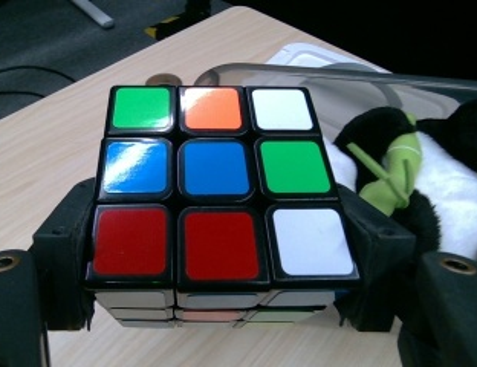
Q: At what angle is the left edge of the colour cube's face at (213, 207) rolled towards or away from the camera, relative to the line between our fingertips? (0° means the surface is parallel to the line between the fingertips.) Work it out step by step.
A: Normal (right, down, forward): [0.14, -0.51, -0.85]
Line between the fingertips: [0.98, 0.00, 0.18]
Result: away from the camera by 1°
